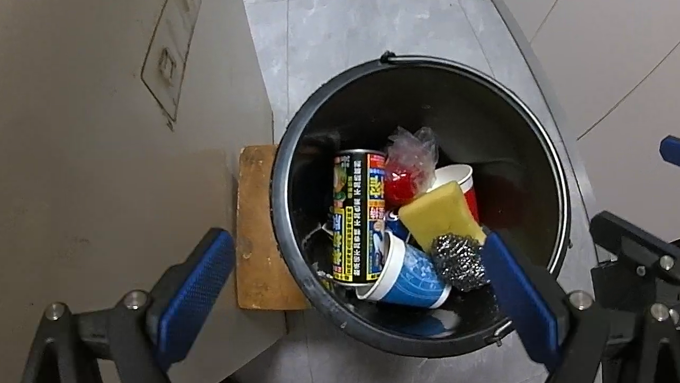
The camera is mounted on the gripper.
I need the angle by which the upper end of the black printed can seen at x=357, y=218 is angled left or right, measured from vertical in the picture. 1° left
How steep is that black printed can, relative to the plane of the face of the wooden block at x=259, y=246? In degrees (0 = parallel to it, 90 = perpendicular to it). 13°
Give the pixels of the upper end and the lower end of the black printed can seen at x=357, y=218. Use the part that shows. x=356, y=149 and x=358, y=288
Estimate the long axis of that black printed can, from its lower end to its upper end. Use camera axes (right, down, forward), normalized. (-0.01, -1.00, 0.08)
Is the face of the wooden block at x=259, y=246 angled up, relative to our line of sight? Yes
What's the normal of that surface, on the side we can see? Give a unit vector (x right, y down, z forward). (0.02, -0.30, -0.95)
